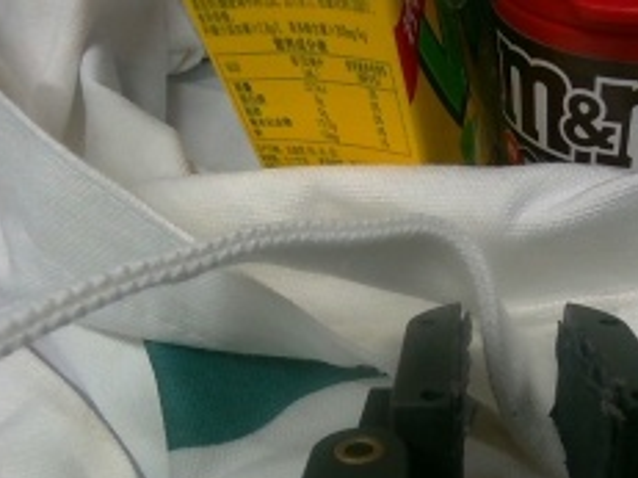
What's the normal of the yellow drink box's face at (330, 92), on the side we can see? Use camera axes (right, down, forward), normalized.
[-0.44, 0.68, -0.59]
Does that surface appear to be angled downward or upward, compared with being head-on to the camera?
down
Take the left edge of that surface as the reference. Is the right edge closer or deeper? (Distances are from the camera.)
closer
